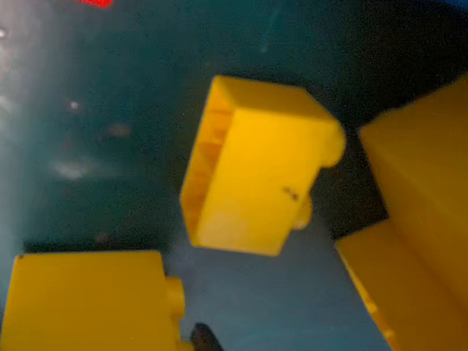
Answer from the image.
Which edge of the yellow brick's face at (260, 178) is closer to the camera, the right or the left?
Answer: Left
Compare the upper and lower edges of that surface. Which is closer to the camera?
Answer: Upper
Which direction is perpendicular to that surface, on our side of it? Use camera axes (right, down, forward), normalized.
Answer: (0.28, 0.52, -0.80)
